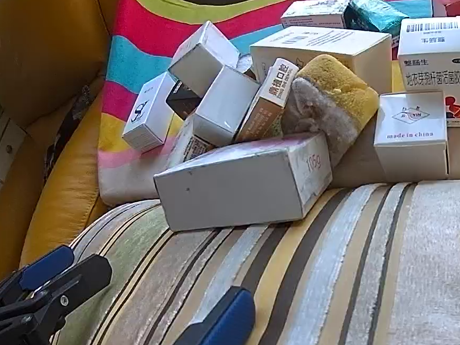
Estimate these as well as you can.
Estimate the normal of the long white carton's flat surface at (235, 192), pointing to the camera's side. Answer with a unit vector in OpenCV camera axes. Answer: [-0.52, 0.23, -0.82]
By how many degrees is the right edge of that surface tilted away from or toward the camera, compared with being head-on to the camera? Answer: toward the camera by 32 degrees
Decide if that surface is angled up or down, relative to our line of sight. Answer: down
